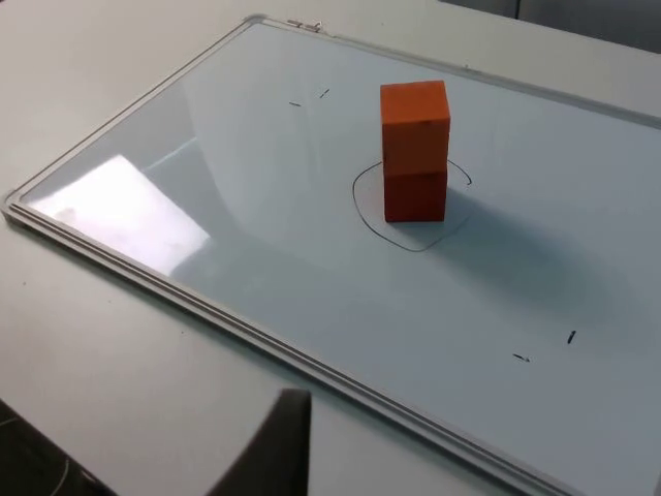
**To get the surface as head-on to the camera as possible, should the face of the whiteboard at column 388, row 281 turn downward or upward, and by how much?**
Turn it 39 degrees down

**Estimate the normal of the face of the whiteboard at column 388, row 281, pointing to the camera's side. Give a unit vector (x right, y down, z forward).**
[-0.08, -0.68, -0.73]

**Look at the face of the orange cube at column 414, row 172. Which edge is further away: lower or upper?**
Lower

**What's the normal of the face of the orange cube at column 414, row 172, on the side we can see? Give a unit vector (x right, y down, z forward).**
[-0.03, 0.73, -0.68]

